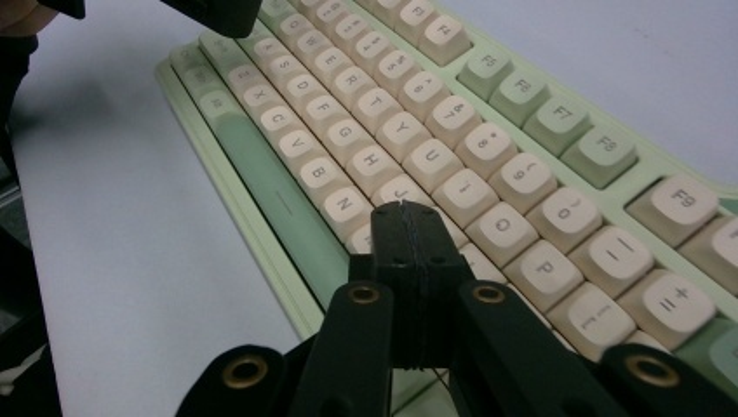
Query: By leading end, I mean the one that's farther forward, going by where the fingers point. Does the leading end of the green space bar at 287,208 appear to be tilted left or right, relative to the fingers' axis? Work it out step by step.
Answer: Ends: upper 227,116; lower 343,294
Axis, lower to upper (right, down, forward): (-0.55, -0.69, 0.47)
Fingers: (-0.01, -0.31, 0.95)
Result: Left
